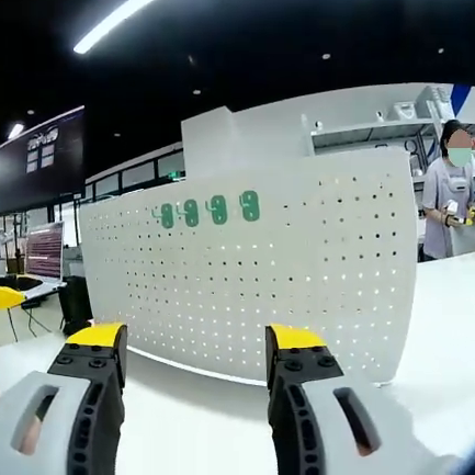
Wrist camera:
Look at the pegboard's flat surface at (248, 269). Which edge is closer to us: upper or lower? upper
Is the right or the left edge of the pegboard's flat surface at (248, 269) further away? left
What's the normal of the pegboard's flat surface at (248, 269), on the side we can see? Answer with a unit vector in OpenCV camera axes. [-0.36, 0.10, -0.93]
